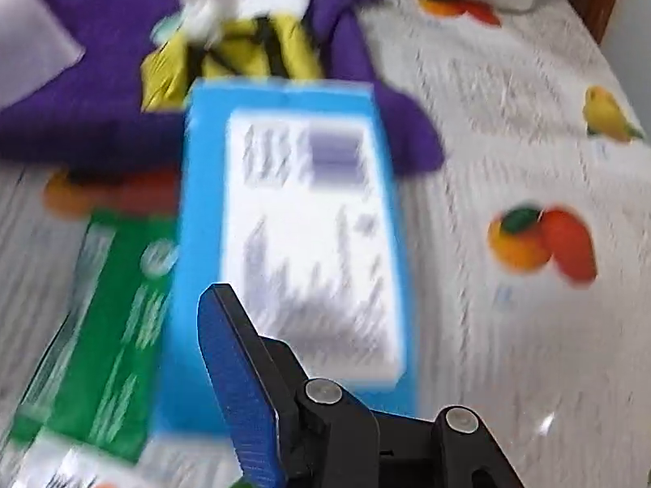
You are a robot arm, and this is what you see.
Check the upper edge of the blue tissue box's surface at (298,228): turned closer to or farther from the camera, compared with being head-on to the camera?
Farther.
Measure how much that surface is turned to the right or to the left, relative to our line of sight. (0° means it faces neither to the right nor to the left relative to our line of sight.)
Right by 10 degrees.
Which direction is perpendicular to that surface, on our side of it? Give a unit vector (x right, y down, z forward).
(0.20, -0.49, -0.85)
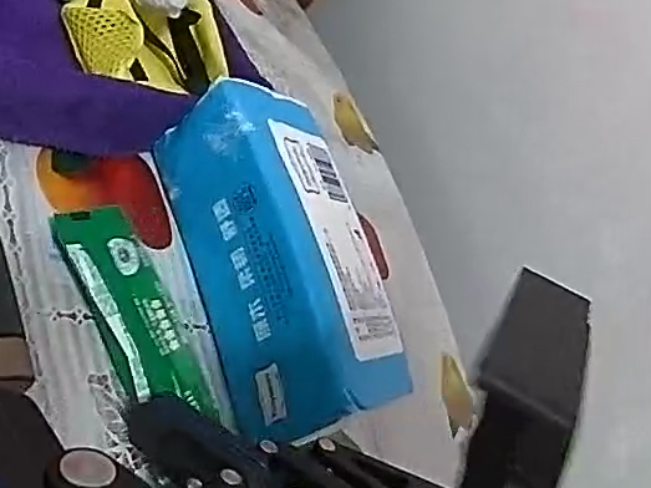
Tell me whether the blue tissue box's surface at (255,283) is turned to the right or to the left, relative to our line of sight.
Left.
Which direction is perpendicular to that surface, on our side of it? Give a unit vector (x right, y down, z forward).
(-0.49, 0.00, -0.87)
